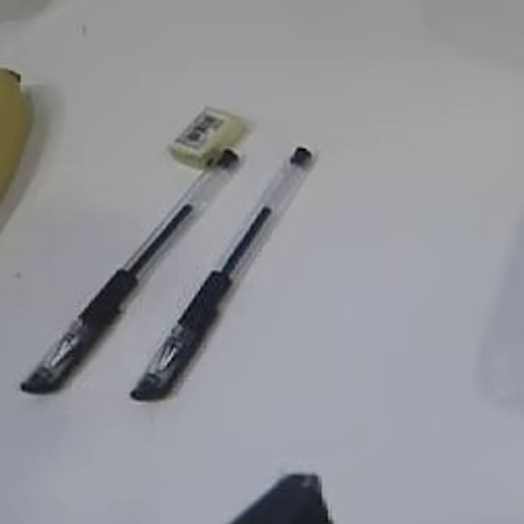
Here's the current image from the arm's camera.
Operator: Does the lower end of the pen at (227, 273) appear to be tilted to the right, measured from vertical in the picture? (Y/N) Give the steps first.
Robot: Ends: lower (143, 403); upper (306, 150)
Result: N
